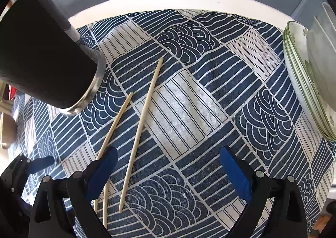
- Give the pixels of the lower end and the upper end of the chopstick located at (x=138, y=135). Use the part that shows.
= (x=120, y=213) and (x=162, y=57)
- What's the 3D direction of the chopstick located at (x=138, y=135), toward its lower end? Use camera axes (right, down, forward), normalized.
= [-0.24, 0.96, -0.17]
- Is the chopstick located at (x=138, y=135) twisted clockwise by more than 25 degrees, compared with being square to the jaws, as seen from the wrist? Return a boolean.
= False
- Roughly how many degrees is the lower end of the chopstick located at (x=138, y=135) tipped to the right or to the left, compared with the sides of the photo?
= To the left by 15 degrees.
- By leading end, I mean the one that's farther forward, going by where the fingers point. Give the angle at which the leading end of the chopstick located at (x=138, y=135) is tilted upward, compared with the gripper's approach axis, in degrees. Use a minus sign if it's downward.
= 62
